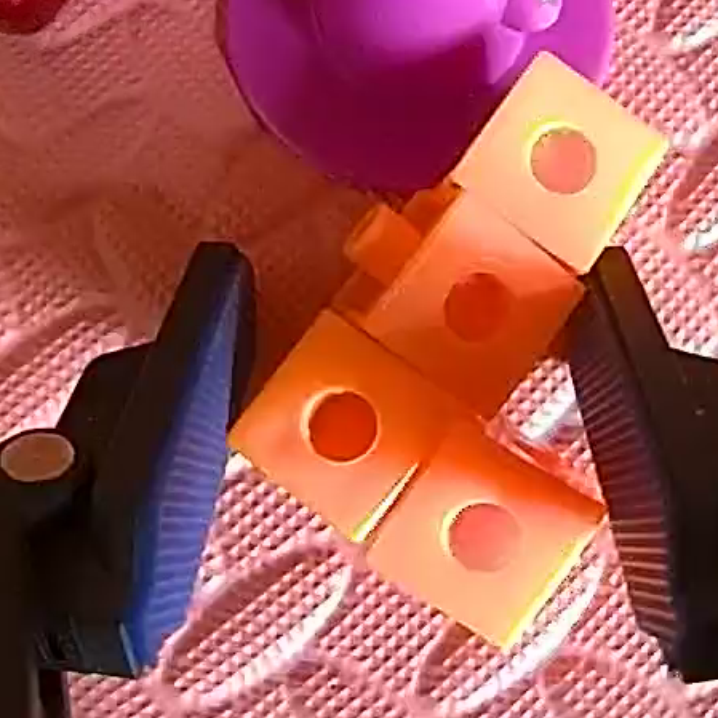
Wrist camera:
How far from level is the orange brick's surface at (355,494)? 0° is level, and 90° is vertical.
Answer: 8°
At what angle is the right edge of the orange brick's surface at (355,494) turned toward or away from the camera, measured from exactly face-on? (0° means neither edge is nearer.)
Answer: 4° toward
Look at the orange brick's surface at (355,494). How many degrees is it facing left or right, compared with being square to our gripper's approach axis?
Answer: 1° left
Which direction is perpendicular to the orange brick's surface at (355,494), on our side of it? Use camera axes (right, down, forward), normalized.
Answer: x=-0.06, y=0.03, z=-1.00
